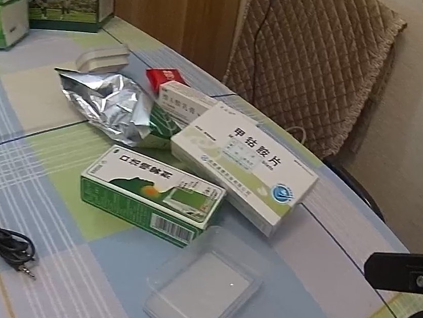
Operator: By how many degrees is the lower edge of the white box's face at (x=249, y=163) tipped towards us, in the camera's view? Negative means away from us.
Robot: 35
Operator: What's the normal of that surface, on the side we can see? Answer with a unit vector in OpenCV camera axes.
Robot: [0.08, -0.58, -0.81]
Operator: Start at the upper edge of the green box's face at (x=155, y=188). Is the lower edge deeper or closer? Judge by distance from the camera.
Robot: closer
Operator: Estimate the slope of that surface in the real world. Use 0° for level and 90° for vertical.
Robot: 2°
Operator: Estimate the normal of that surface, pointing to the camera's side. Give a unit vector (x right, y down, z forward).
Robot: [0.20, -0.80, -0.56]
